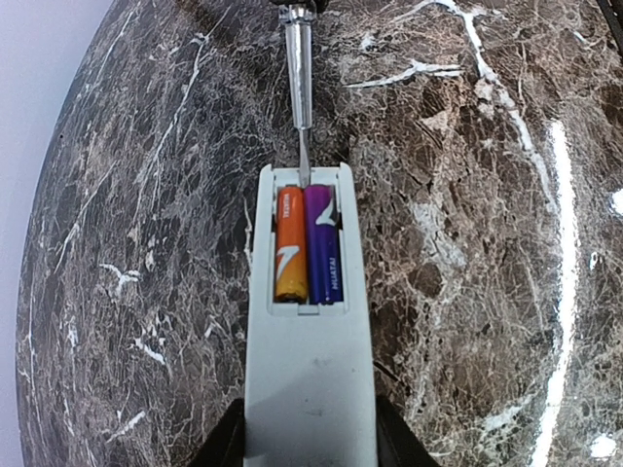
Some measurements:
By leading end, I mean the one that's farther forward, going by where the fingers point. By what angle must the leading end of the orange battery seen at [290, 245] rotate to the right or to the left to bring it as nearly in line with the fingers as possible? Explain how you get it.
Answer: Ends: upper [289, 187]; lower [291, 303]
Axis, lower to upper (right, down, forward): (-0.05, -0.83, 0.55)
Fingers: (-0.02, -0.40, 0.92)
Result: turn it 2° right
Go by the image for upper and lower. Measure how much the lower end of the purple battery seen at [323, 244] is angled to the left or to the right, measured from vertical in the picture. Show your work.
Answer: Ends: lower [325, 304]; upper [320, 184]
Result: 2° right
